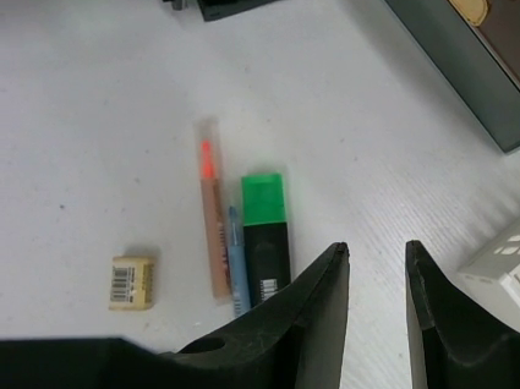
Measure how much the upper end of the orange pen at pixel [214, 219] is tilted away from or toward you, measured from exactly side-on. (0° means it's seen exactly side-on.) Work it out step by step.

Ends: upper [205, 141]; lower [223, 297]
Axis, lower to upper (right, down, forward): [-0.12, -0.98, 0.13]
Result: away from me by 5 degrees

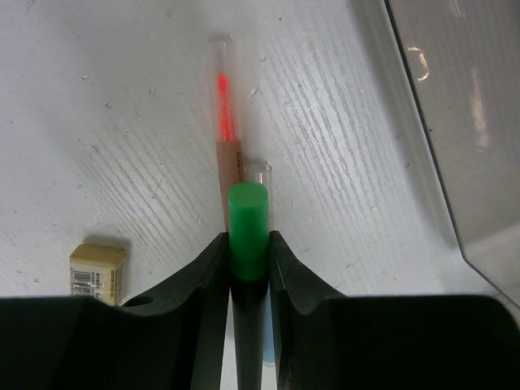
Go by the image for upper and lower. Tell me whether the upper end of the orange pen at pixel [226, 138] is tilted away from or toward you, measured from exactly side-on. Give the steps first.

Ends: upper [223, 37]; lower [229, 230]
Axis, lower to upper (right, down, forward): [0.00, -0.94, -0.33]
Result: toward me

